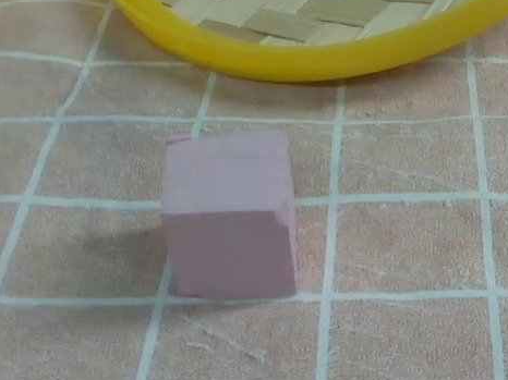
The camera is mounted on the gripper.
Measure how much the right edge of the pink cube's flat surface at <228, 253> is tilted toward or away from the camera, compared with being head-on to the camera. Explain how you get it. Normal (right, down, forward): x=-0.06, y=0.67, z=-0.74
Result: toward by 6°
